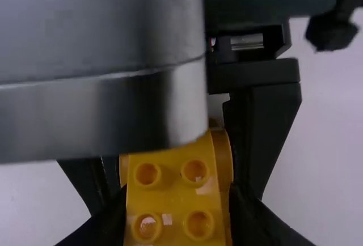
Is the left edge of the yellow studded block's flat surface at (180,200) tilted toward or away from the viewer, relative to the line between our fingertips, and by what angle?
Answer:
toward by 3°
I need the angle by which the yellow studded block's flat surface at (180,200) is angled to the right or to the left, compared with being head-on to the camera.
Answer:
right by 1°
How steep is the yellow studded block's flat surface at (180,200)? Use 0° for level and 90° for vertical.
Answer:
6°
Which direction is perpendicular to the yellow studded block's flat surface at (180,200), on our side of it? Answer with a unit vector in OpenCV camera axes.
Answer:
(0.03, -0.38, -0.93)
